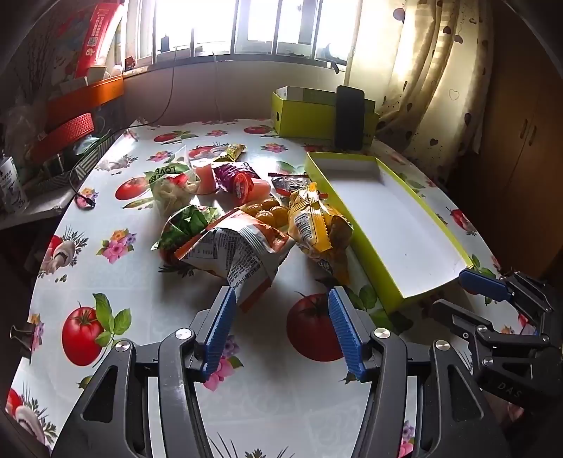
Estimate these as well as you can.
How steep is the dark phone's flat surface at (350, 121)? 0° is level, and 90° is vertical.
70 degrees
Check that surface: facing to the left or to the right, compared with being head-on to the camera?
Right
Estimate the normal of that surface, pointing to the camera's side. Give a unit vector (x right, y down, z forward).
x=0.14, y=0.41, z=-0.90
